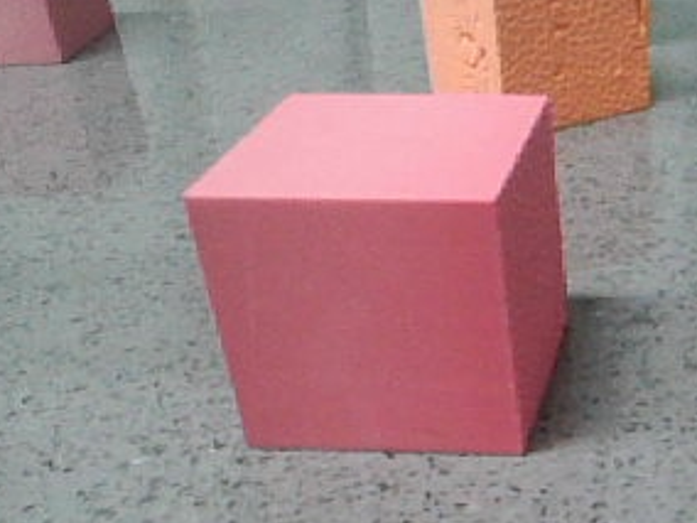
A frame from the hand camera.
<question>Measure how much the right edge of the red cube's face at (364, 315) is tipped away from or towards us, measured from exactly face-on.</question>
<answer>20° towards us</answer>
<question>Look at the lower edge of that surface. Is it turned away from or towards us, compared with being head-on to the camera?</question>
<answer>Away from us</answer>
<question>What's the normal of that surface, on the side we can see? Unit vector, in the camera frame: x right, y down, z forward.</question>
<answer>[-0.31, 0.45, -0.84]</answer>
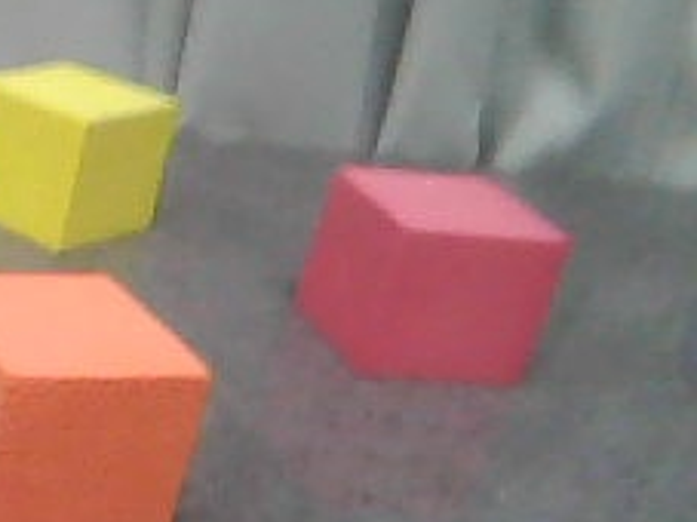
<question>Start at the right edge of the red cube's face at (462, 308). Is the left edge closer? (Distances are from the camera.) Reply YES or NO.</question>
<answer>YES</answer>
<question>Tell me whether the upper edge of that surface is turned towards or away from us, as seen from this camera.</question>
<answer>Towards us</answer>
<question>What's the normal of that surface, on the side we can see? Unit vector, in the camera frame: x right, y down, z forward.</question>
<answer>[0.36, 0.43, -0.83]</answer>
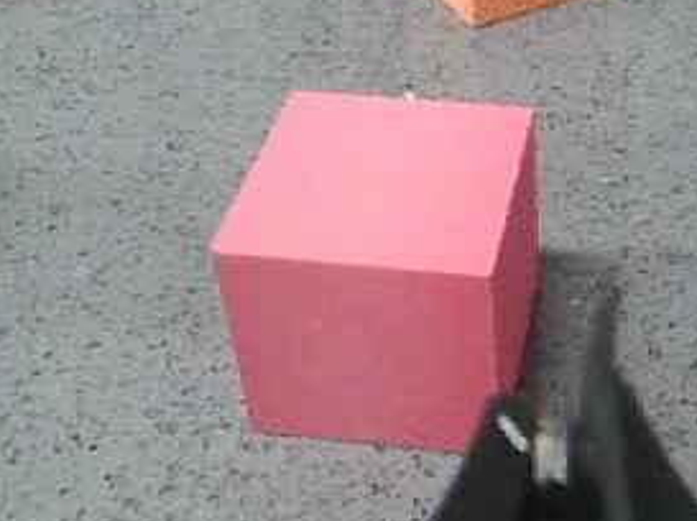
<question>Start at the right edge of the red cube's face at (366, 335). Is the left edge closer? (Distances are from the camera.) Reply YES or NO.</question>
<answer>NO</answer>
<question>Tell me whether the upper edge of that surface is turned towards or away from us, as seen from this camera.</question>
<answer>Towards us</answer>
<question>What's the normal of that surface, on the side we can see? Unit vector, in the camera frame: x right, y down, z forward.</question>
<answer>[-0.25, 0.68, -0.69]</answer>
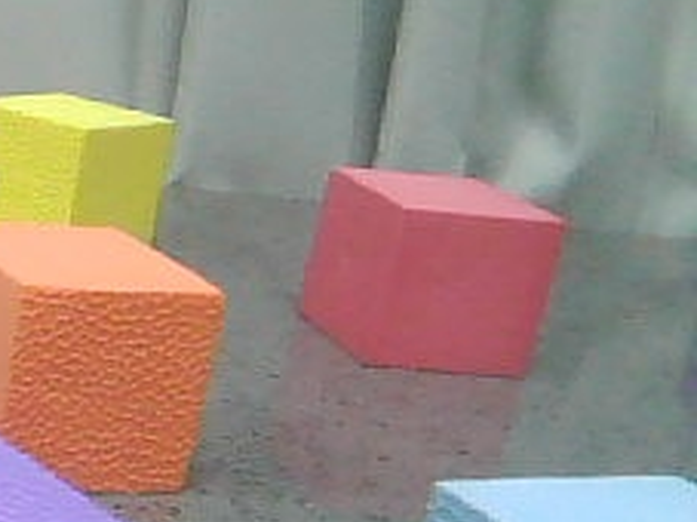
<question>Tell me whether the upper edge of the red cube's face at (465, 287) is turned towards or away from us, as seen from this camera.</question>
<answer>Towards us</answer>
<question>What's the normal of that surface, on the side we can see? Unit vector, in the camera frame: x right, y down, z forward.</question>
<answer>[0.39, 0.31, -0.87]</answer>
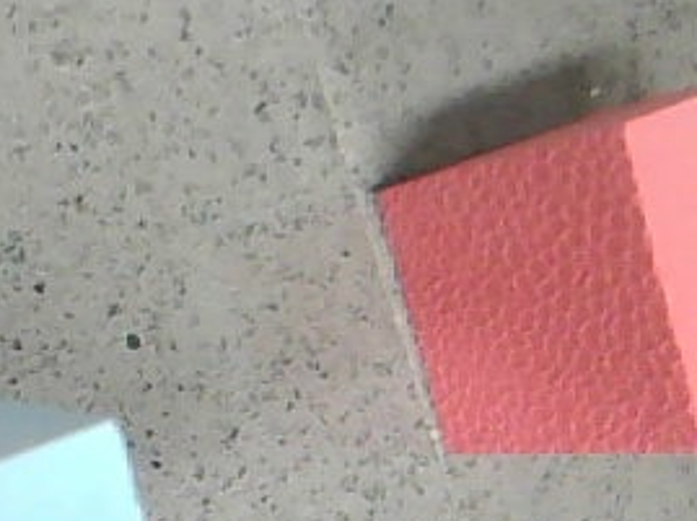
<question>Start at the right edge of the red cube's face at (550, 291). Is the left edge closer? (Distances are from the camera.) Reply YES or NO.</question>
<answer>NO</answer>
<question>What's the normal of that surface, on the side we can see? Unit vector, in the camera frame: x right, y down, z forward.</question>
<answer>[-0.74, 0.26, -0.62]</answer>
